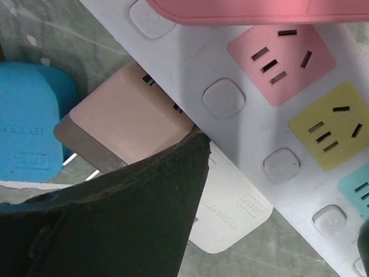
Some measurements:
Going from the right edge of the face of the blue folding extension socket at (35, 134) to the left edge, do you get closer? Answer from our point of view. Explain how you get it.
Normal (right, down, forward): [-0.23, 0.43, -0.87]
Result: no

